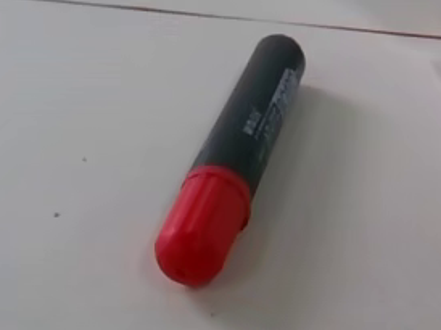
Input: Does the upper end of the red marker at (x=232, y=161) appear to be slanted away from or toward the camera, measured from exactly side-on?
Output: Away
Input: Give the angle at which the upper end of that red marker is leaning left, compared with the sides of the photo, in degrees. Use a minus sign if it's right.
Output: -26
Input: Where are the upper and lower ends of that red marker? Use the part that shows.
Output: (x=291, y=38) and (x=175, y=282)
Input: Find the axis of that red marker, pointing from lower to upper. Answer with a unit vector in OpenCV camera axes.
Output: (0.29, -0.56, 0.77)
